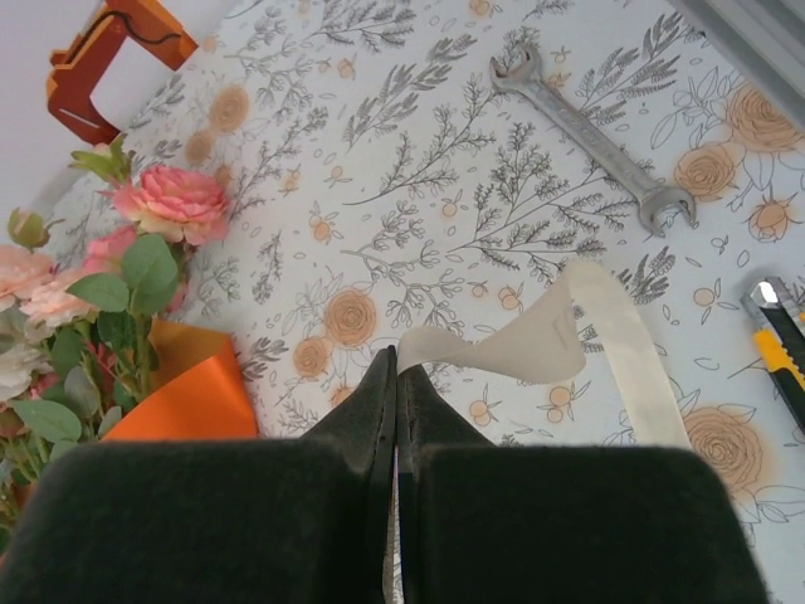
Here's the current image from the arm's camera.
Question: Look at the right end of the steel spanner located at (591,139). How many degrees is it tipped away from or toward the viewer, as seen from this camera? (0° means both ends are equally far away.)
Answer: toward by 18°

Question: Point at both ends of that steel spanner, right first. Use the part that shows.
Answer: (687,230) and (497,51)

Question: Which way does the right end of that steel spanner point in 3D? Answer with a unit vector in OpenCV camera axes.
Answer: x=0.58, y=0.76, z=-0.31

